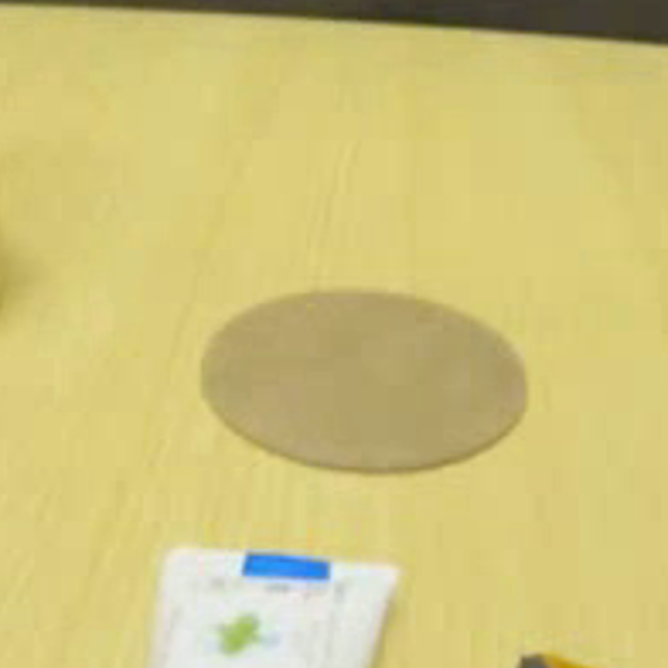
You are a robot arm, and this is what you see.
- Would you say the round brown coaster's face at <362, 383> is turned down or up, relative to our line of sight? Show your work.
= Normal (right, down, forward): x=0.04, y=-0.83, z=-0.55
Result: up
